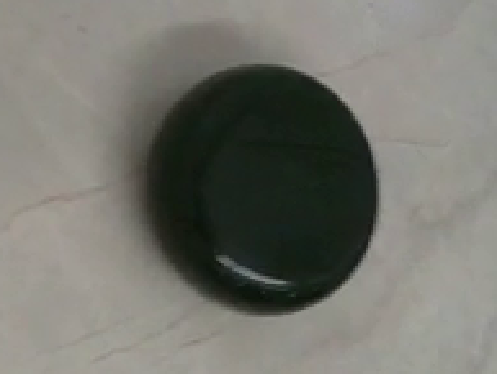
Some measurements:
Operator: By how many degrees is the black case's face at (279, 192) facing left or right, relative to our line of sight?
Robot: Right by 34°.
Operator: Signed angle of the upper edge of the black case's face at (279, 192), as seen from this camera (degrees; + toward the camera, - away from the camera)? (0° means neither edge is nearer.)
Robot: -7
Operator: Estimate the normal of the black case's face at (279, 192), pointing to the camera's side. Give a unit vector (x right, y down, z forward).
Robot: x=0.53, y=-0.11, z=-0.84
